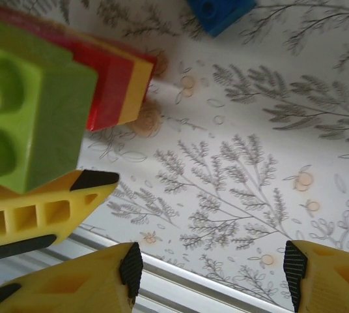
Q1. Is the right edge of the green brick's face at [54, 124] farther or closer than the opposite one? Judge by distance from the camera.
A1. Farther

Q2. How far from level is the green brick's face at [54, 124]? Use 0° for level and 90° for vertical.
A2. 90 degrees

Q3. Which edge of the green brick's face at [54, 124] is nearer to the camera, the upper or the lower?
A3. The upper edge

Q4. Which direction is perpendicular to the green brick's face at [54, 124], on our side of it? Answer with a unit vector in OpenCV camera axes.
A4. (0.88, 0.42, -0.23)

